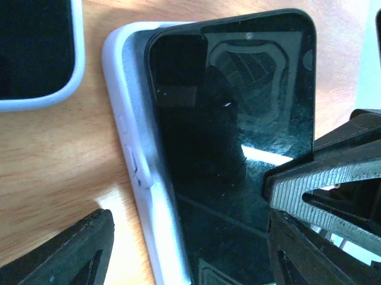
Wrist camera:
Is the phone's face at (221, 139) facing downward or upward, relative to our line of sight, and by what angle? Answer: Downward by 18°
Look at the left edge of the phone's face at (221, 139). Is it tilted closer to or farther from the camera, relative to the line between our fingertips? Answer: Closer to the camera
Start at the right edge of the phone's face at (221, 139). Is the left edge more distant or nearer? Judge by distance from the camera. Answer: Nearer
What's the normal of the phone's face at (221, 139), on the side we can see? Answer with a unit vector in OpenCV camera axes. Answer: x=0.18, y=0.31, z=-0.93
